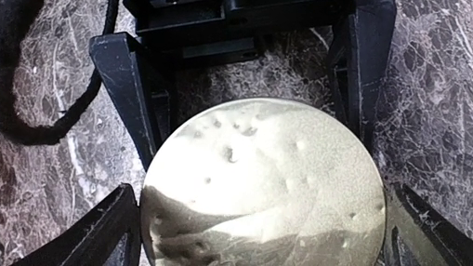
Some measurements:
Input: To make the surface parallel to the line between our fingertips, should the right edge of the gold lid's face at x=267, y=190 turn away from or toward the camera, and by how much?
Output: turn it 1° away from the camera
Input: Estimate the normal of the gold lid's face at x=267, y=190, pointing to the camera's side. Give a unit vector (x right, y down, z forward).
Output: [-0.09, -0.20, -0.98]
